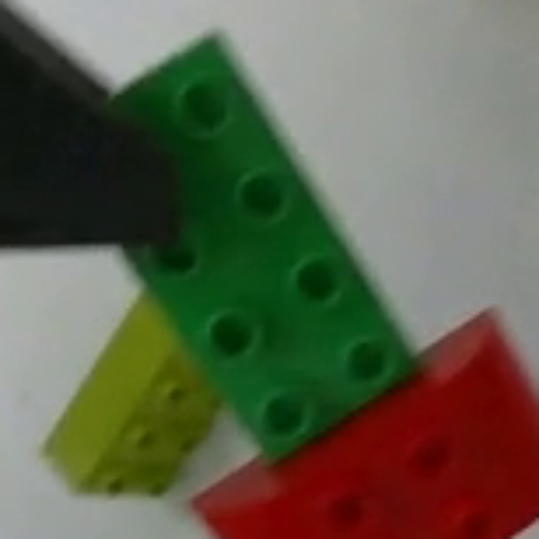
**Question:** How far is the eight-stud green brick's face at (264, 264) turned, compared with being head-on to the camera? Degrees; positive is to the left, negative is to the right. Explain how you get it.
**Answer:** Normal (right, down, forward): (0.11, 0.19, -0.98)
Result: -6

